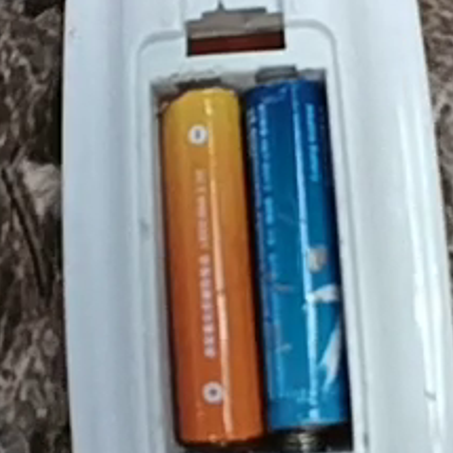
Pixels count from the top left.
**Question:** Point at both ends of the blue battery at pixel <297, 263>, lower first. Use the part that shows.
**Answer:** <309, 447> and <284, 79>

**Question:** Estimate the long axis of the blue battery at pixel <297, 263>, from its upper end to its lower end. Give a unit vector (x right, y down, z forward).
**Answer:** x=0.06, y=0.98, z=-0.19

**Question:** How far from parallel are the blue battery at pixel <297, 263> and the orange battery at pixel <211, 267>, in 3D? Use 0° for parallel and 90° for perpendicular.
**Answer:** 1 degree.

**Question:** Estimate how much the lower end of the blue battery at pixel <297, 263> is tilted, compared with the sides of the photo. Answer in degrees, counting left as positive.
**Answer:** -4

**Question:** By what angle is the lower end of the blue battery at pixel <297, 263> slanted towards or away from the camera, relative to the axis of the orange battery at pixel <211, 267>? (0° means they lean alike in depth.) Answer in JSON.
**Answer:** {"direction": "none", "degrees": 0}

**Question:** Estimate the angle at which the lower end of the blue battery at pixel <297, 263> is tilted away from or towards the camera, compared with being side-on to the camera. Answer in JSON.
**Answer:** {"direction": "towards", "degrees": 8}

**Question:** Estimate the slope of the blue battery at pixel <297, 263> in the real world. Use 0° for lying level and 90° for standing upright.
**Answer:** 0 degrees.

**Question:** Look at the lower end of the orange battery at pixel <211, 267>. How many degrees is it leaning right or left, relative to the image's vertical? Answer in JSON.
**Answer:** {"direction": "right", "degrees": 4}

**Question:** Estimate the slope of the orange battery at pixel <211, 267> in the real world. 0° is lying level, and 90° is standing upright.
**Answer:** 1 degree.

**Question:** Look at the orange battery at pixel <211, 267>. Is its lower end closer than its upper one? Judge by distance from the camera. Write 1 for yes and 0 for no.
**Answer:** 1

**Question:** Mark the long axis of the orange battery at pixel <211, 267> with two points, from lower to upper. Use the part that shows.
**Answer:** <224, 445> and <199, 89>

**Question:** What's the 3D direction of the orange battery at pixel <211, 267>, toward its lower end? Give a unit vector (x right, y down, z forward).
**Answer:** x=0.07, y=0.98, z=-0.20

